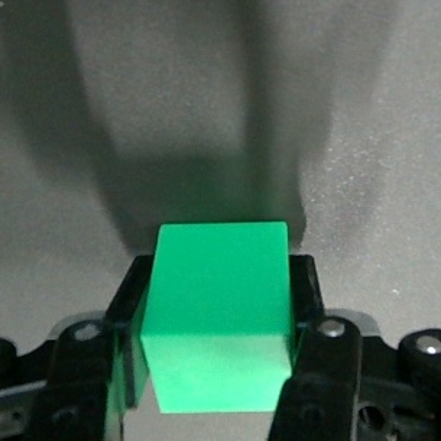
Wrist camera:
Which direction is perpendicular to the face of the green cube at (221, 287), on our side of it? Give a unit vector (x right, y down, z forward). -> x=-0.06, y=-0.66, z=-0.75
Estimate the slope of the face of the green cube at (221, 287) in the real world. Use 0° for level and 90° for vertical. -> 88 degrees
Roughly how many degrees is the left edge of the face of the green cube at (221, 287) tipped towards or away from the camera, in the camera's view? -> Away from the camera by 4 degrees
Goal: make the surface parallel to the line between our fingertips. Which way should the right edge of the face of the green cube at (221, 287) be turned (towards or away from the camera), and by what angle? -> 0 degrees
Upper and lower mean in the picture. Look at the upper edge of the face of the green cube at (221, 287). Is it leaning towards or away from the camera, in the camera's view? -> Away from the camera
